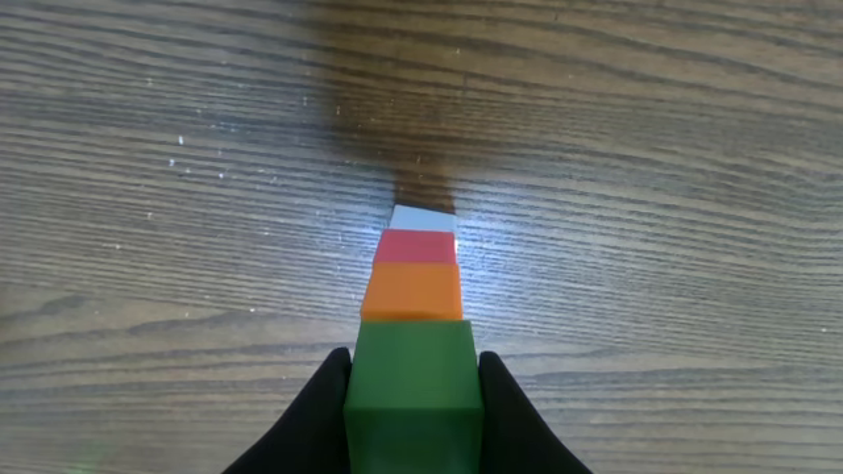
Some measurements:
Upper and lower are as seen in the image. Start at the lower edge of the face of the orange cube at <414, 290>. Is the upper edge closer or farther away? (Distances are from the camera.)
farther away
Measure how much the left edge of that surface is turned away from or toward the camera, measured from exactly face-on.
toward by 6 deg
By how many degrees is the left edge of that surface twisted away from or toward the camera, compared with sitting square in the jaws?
toward by 3 deg
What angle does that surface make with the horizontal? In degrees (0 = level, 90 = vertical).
85 deg
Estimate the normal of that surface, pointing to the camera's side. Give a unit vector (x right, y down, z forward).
[0.07, -0.88, -0.48]
